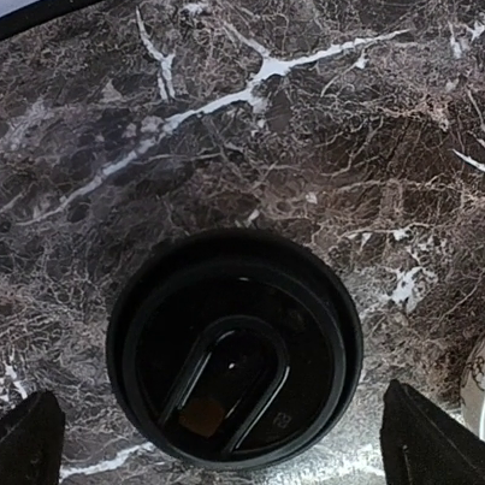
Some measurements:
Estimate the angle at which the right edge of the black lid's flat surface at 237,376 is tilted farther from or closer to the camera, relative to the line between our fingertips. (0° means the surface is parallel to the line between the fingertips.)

1° closer.

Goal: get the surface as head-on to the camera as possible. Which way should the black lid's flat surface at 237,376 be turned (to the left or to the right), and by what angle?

Turn it 2° left.

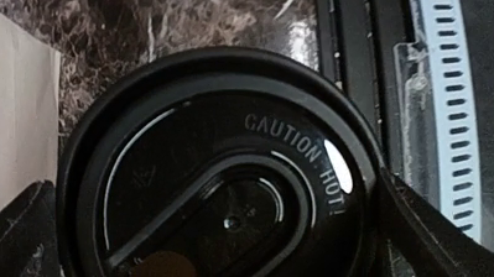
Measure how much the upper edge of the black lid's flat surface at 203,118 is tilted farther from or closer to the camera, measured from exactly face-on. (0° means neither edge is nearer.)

8° farther.

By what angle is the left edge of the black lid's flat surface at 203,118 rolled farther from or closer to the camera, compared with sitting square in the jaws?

0°.

